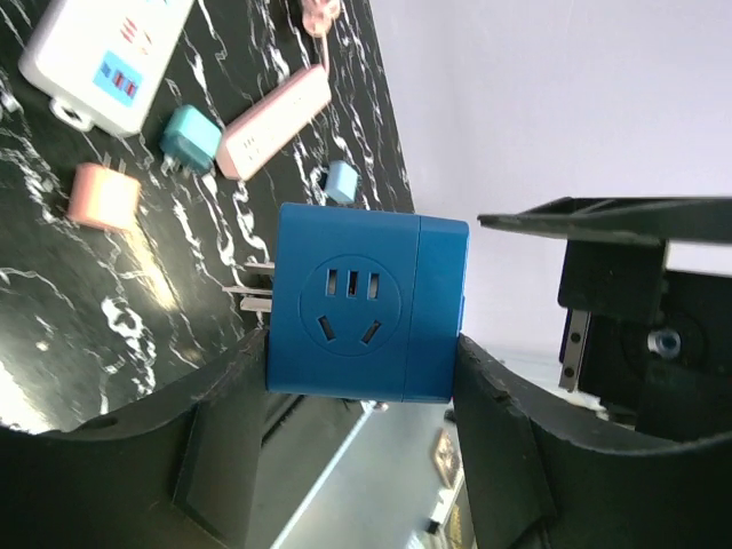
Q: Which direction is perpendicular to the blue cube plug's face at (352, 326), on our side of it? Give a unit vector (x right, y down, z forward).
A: x=0.04, y=-0.03, z=-1.00
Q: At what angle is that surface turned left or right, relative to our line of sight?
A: Right by 1 degree.
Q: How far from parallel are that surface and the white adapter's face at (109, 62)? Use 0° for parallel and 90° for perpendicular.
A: 55 degrees.
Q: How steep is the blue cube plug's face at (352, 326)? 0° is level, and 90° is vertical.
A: 55 degrees.
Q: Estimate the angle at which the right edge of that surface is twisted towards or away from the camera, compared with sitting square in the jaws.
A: Away by 2 degrees.
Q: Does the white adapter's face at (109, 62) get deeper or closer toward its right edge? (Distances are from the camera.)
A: Deeper.
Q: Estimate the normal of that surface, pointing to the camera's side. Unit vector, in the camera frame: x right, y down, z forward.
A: x=0.84, y=0.02, z=-0.54
